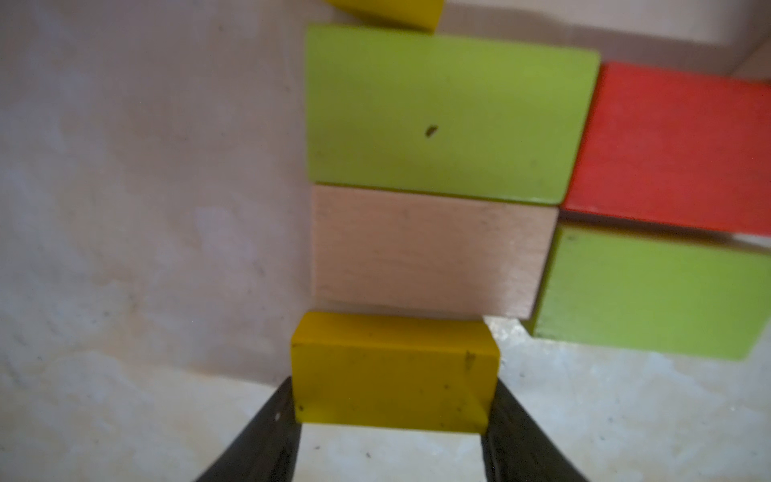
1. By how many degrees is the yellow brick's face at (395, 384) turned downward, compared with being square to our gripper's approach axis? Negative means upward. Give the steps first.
Normal (right, down, forward): [-0.03, 0.29, -0.96]
Fingers: [0.01, -0.46, 0.89]
Result: -10
